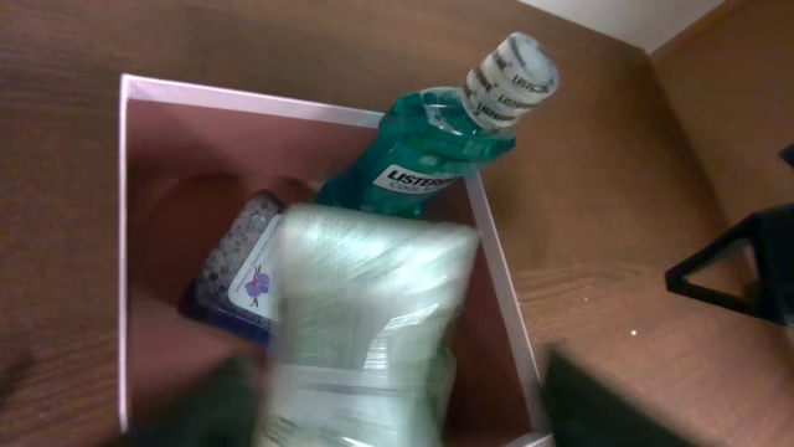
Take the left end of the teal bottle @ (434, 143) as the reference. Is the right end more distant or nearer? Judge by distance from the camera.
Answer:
Nearer.
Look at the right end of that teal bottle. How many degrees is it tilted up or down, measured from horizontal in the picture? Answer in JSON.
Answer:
{"direction": "up", "degrees": 35}
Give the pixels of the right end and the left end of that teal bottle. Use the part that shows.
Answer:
(551, 61) and (329, 217)
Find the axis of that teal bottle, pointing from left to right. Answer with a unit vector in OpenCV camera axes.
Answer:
x=0.64, y=-0.36, z=-0.68
